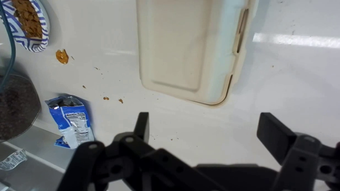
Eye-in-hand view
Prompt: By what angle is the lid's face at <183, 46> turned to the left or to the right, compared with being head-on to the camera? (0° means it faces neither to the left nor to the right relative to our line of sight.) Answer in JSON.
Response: {"direction": "left", "degrees": 21}

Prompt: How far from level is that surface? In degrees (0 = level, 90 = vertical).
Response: 2 deg.

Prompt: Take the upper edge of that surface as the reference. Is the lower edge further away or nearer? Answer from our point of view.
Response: Further away.

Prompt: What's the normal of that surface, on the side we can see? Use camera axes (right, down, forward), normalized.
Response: (-0.40, 0.46, -0.80)

